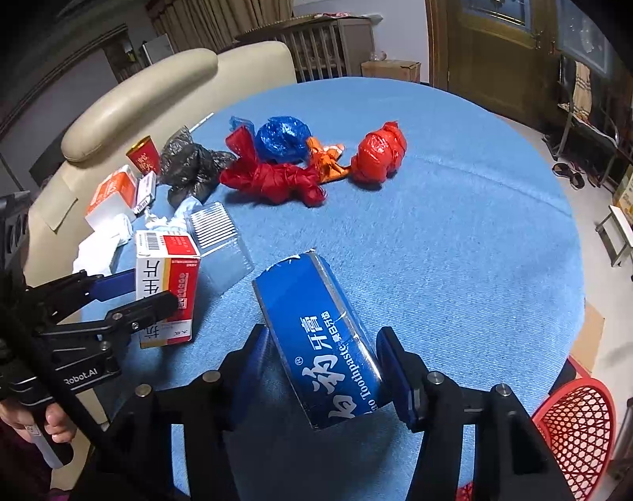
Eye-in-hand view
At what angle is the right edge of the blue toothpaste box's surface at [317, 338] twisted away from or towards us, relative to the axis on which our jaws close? Towards us by 10 degrees
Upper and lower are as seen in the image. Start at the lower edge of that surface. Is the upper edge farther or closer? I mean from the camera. Farther
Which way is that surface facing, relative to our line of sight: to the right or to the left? To the left
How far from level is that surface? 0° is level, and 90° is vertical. 2 degrees
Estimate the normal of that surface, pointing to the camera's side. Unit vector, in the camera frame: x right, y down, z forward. [-0.19, -0.56, -0.81]
